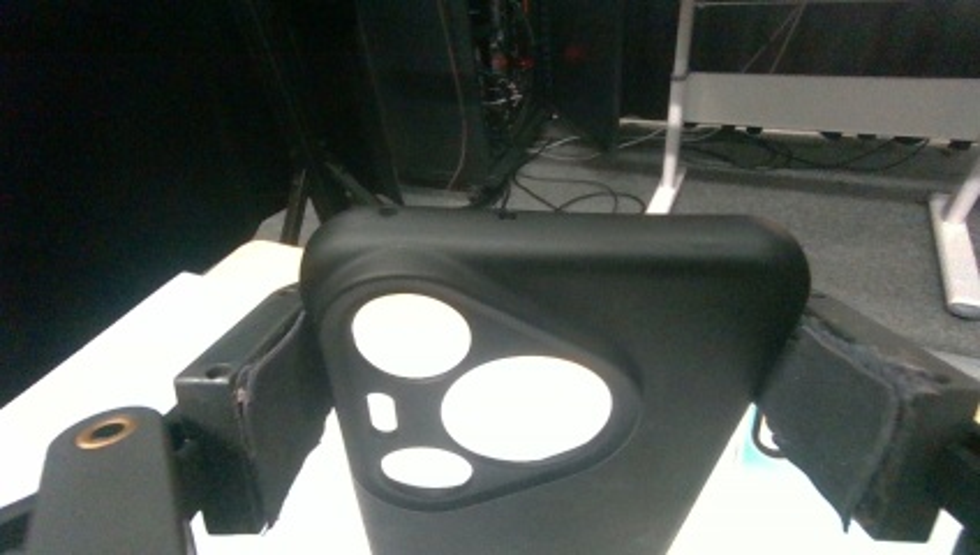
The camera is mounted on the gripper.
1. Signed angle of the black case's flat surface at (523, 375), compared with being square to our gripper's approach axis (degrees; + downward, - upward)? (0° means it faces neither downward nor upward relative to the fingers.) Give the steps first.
Normal (right, down, forward): x=0.02, y=0.48, z=-0.87
Fingers: x=-0.01, y=-0.31, z=0.95
Result: 11
